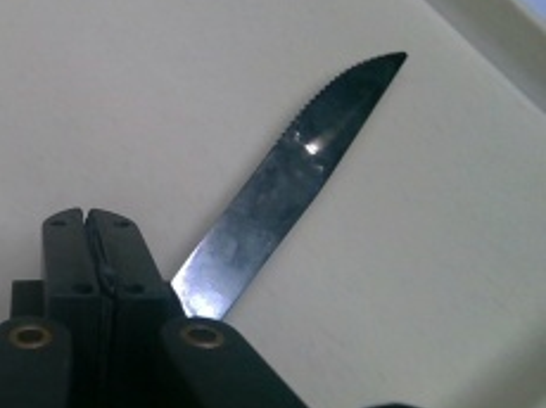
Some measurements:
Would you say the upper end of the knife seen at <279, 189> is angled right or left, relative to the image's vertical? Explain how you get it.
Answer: Ends: upper <387, 46>; lower <188, 311>
Result: Right.
